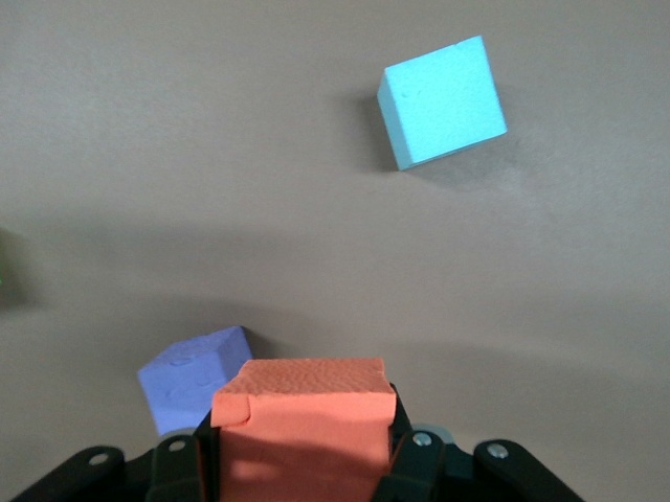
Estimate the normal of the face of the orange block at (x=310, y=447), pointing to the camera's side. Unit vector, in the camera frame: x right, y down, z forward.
(-0.01, -0.08, -1.00)
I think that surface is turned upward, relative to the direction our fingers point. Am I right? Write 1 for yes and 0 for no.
1
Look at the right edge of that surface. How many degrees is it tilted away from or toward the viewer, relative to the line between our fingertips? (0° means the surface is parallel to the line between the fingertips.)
toward by 1°
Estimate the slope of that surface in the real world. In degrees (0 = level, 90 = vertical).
11°
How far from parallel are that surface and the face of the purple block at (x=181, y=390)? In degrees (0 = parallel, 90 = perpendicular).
11°
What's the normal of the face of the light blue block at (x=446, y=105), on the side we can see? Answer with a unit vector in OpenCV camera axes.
(-0.05, 0.11, -0.99)
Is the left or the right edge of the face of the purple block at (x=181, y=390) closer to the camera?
right
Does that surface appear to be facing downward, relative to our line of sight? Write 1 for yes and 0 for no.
1
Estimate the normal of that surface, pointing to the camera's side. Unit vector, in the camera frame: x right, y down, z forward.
(-0.08, 0.10, -0.99)
